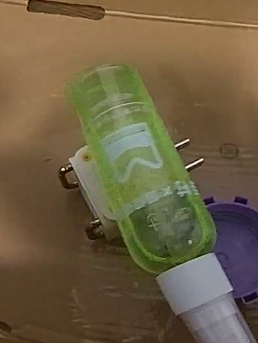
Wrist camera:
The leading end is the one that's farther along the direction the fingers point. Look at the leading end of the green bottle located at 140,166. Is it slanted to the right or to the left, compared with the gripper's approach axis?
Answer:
Left
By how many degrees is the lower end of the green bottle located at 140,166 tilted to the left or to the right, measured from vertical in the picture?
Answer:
Right by 23 deg
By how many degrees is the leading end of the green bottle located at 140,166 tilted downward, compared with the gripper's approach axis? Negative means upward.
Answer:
-28
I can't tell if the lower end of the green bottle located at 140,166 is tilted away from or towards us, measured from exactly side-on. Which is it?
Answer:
Towards
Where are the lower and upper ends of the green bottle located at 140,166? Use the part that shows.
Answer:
184,263 and 100,66
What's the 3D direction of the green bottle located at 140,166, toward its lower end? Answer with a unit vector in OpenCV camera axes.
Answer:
[0.34, 0.88, -0.32]
